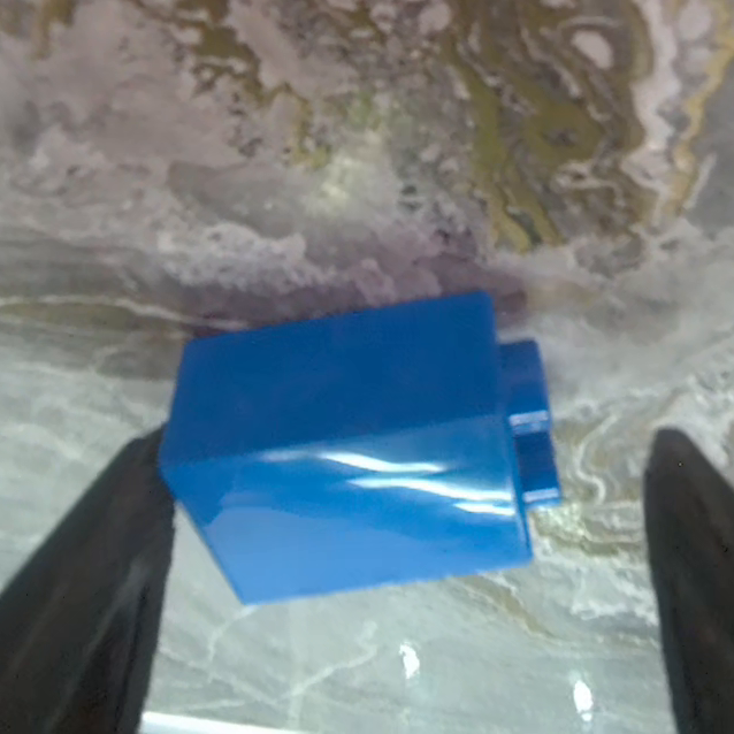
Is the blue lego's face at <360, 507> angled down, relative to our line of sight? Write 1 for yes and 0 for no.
1
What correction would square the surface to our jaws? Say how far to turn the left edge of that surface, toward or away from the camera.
turn it away from the camera by 2 degrees
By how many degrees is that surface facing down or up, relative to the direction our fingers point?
down by 4 degrees
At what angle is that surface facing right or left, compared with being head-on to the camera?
0 degrees
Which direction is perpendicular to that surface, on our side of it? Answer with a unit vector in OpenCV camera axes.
(0.00, 0.79, -0.61)
